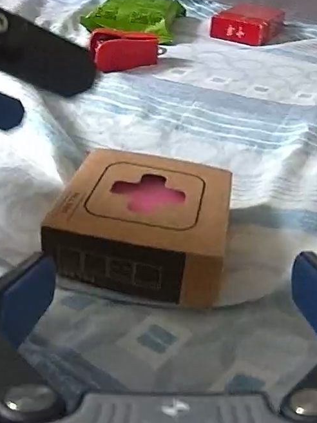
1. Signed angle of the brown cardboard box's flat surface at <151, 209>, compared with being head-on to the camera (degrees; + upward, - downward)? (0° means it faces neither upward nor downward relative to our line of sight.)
55
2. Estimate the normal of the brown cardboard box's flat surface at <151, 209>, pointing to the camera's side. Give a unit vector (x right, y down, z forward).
x=0.06, y=-0.81, z=-0.58
